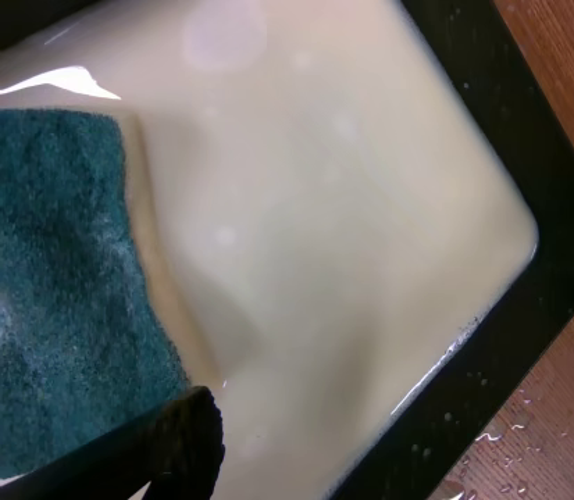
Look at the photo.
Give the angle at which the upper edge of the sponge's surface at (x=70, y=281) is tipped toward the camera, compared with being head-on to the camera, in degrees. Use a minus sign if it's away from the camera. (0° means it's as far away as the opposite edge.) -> 6
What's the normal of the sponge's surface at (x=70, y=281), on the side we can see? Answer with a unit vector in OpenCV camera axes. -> x=0.34, y=0.05, z=-0.94
